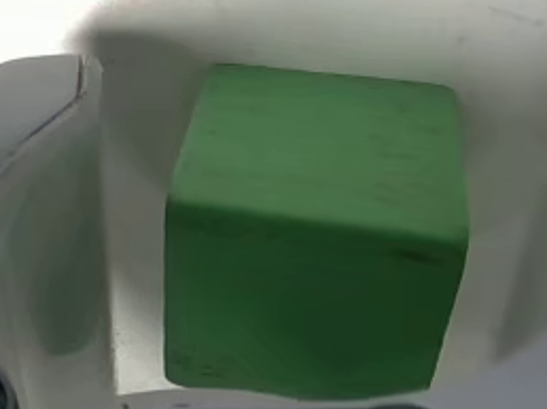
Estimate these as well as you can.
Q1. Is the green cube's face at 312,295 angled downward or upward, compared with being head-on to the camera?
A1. Downward.

